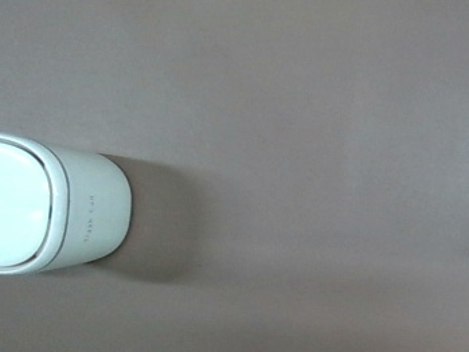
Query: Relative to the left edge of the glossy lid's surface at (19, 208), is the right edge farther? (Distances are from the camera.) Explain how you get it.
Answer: Normal (right, down, forward): [-0.29, -0.07, -0.96]
Result: Nope.
